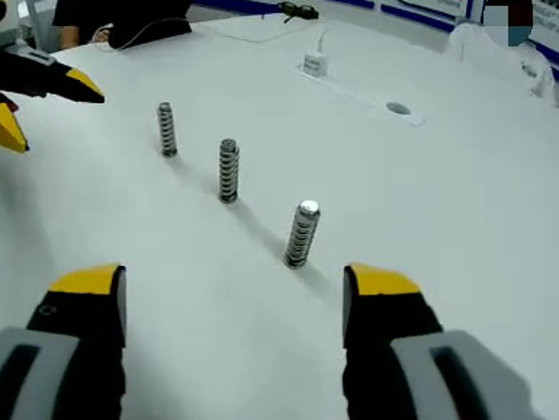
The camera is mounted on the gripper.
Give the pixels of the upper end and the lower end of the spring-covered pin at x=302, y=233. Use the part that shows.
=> x=311, y=200 and x=292, y=267
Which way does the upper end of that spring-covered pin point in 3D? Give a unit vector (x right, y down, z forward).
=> [0.12, -0.71, -0.70]
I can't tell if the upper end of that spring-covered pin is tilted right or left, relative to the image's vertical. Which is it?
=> Right.
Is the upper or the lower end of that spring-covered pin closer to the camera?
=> Upper.
